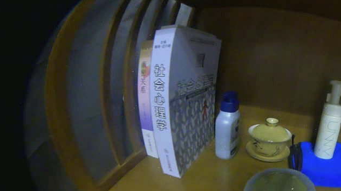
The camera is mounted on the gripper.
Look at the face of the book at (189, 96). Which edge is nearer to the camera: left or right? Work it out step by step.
Normal (right, down, forward): [0.81, 0.09, -0.58]
Result: left

